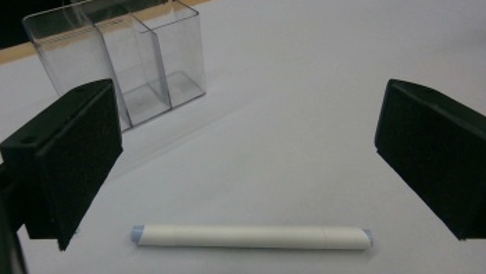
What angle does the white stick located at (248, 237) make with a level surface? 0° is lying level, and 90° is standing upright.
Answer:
0 degrees.
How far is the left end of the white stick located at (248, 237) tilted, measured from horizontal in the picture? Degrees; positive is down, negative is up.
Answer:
-1
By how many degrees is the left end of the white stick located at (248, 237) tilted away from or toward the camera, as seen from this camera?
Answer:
1 degree away.
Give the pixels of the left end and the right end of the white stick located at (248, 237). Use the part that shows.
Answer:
(131, 234) and (371, 238)
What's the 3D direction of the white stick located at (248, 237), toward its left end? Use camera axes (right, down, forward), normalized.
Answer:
[-1.00, 0.01, 0.03]
